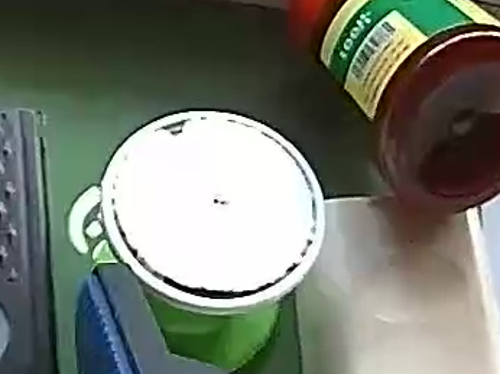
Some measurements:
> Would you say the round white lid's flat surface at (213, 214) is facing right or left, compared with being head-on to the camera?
Right.
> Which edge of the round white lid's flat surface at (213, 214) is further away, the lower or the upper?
The upper edge.
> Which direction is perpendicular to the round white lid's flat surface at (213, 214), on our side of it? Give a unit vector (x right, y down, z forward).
[0.17, -0.52, -0.83]
